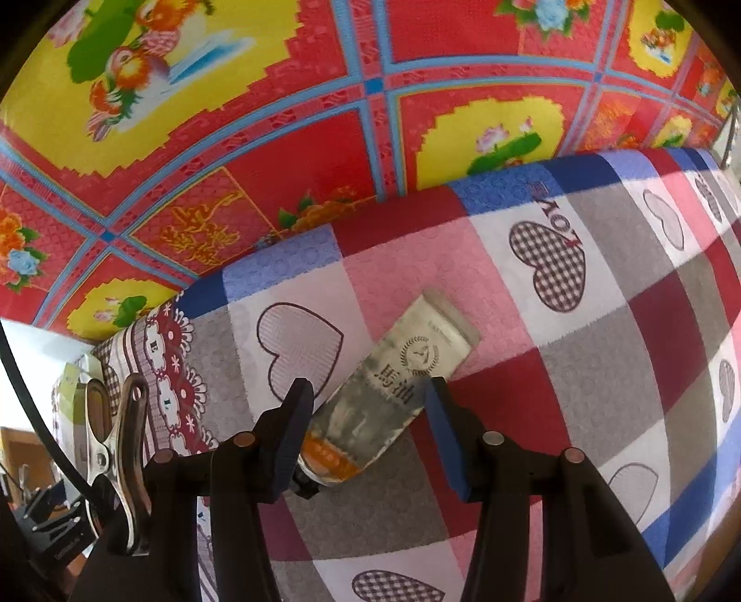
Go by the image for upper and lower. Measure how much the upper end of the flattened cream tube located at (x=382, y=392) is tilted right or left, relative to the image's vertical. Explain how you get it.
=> Ends: upper (x=452, y=303); lower (x=307, y=477)
Result: 40° right
